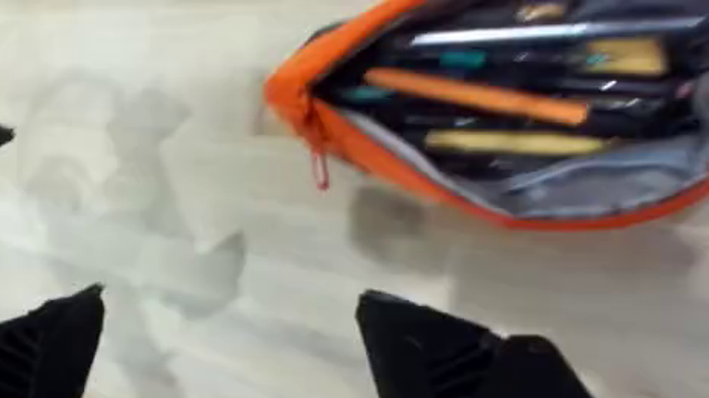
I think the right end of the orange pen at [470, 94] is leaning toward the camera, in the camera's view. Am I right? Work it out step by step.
Ends: right [587, 118]; left [365, 72]
Axis, left to right (right, down, forward): [0.89, 0.31, -0.34]
Result: Yes

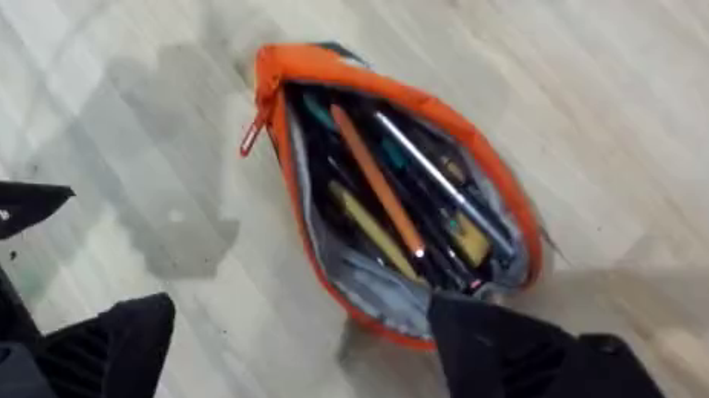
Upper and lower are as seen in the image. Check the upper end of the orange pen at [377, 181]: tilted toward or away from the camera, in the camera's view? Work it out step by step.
Ends: upper [332, 104]; lower [422, 256]
Axis, lower to upper (right, down, forward): [-0.48, -0.84, 0.26]
Result: Away

